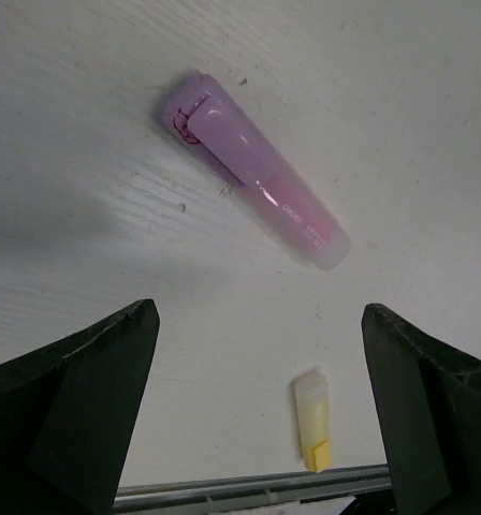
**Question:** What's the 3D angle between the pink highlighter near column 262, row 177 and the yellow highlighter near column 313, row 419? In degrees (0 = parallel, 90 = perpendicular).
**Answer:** 34°

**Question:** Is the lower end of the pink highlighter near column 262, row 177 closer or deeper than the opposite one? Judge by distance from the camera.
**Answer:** Deeper

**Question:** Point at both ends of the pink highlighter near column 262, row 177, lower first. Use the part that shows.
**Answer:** column 340, row 261 and column 177, row 87

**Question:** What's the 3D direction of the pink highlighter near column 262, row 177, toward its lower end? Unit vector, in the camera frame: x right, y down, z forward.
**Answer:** x=0.57, y=0.43, z=0.70

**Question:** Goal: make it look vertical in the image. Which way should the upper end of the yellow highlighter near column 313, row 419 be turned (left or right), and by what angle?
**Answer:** Turn it right by 6°

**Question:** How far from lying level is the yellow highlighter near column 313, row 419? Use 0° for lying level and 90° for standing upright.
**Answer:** 5°

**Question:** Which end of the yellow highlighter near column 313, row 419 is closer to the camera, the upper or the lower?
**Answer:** Upper

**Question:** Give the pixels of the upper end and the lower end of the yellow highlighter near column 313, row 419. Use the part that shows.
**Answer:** column 308, row 371 and column 319, row 471

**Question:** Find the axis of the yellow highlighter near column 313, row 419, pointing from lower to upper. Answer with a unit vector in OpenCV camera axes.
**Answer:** x=-0.16, y=-0.82, z=-0.54

